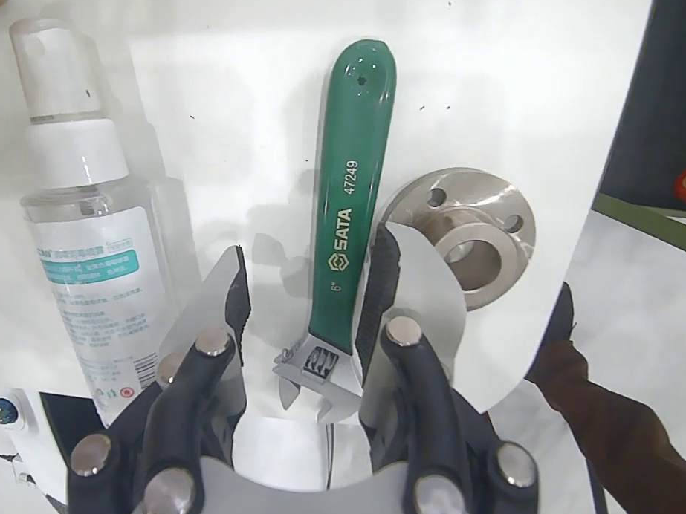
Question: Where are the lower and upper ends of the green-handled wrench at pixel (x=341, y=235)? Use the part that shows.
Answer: (x=309, y=420) and (x=372, y=40)

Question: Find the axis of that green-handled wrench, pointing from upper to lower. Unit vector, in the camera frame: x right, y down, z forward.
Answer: [-0.16, 0.91, 0.38]

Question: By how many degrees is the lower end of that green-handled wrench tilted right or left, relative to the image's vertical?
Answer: left by 9 degrees

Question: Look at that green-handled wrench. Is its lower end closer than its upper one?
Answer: nope

